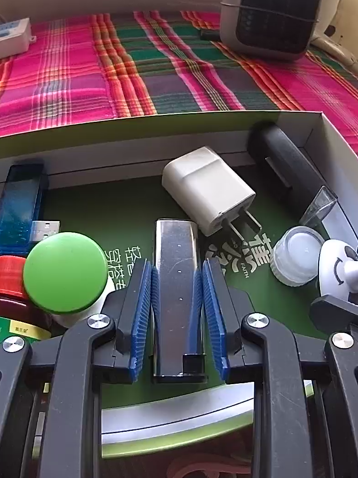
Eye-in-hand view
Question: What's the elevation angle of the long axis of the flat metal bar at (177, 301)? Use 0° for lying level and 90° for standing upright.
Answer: 0 degrees

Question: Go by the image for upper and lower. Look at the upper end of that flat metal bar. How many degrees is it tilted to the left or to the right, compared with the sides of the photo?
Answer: 0 degrees

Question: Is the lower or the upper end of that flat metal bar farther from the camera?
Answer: the upper end

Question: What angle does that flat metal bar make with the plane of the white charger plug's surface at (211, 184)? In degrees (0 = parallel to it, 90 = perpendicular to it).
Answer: 3 degrees

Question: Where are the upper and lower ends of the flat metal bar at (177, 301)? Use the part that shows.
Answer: (177, 219) and (178, 383)

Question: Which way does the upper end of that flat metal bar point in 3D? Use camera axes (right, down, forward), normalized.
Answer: [-0.01, -0.87, 0.49]

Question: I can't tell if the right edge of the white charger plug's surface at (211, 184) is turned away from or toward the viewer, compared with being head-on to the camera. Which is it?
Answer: away from the viewer

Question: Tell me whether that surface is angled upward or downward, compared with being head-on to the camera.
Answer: upward

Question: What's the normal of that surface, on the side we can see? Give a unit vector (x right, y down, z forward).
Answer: [0.16, -0.44, -0.88]

